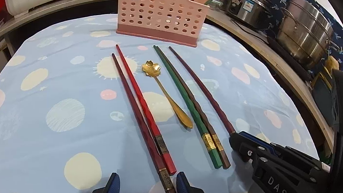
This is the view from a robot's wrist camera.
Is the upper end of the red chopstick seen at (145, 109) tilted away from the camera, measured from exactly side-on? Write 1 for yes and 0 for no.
1
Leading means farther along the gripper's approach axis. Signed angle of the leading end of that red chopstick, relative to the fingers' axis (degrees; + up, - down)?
46
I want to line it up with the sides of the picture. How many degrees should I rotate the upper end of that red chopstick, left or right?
turn it right by 24 degrees
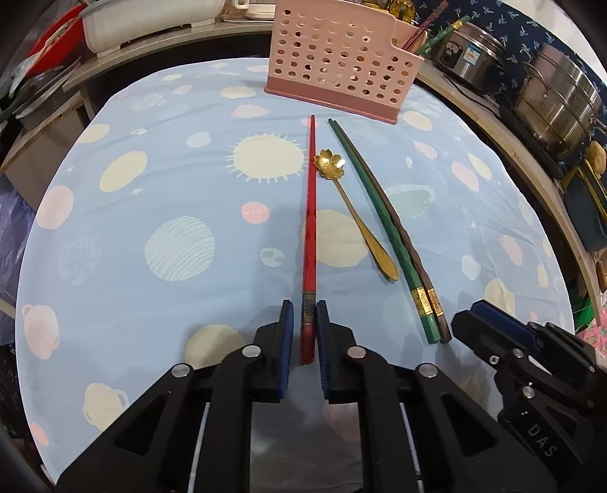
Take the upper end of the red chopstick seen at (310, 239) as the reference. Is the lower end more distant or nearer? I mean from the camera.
nearer
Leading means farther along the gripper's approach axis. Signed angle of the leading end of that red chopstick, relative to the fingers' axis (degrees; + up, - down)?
44
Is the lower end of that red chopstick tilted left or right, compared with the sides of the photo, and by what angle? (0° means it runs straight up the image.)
left by 1 degree
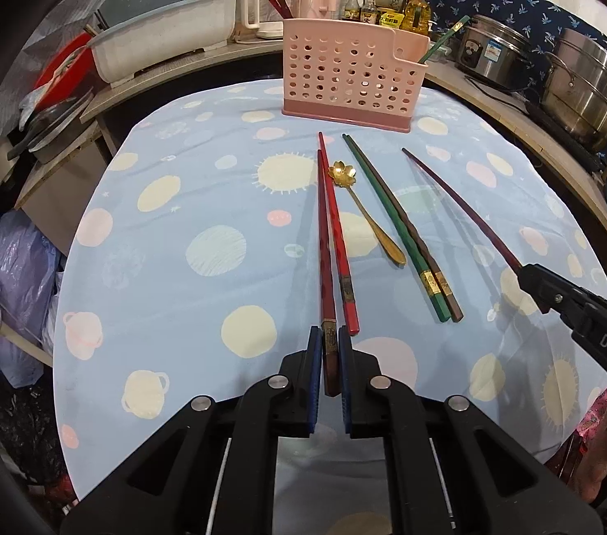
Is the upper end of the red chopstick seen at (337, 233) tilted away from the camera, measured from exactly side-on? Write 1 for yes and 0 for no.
1
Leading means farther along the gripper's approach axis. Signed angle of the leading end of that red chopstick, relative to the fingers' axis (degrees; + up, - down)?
42
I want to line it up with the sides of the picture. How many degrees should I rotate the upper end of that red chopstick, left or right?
turn it right by 10 degrees
